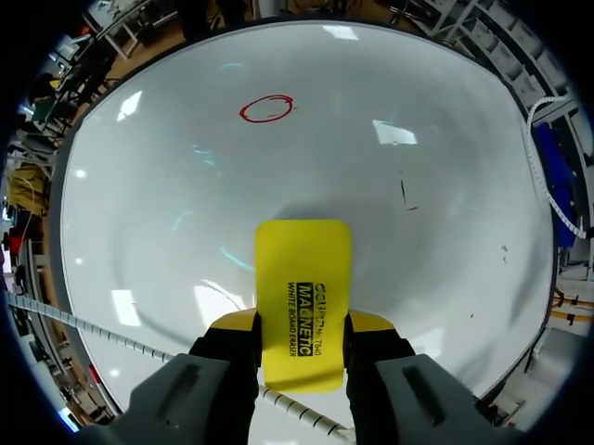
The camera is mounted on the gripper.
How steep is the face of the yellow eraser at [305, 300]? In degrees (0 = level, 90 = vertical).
2°
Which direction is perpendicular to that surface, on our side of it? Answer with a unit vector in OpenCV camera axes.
[-0.03, -0.12, -0.99]
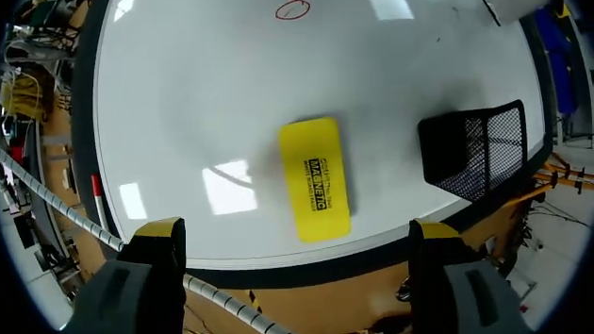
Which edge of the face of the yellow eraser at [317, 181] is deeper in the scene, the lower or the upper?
lower
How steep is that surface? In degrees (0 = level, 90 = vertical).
2°
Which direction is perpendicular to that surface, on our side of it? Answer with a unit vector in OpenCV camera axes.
[-0.07, 0.18, -0.98]
